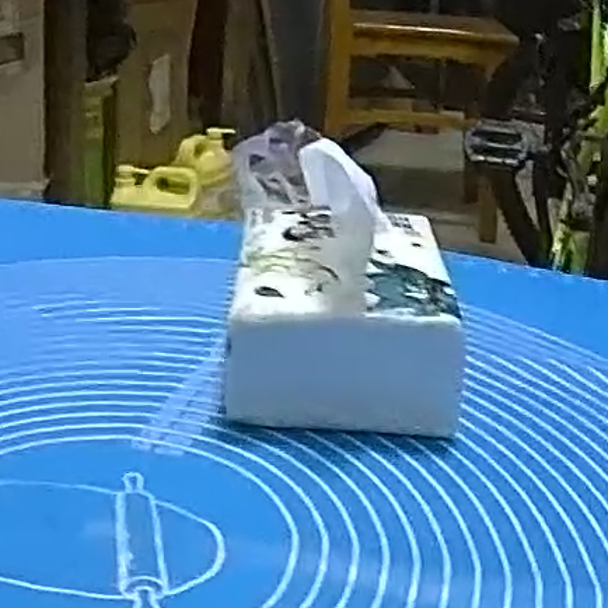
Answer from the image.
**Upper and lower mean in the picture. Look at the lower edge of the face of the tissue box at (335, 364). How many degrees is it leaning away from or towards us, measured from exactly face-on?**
21 degrees away from us

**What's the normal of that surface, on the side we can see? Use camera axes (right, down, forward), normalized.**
(-0.01, 0.30, -0.95)

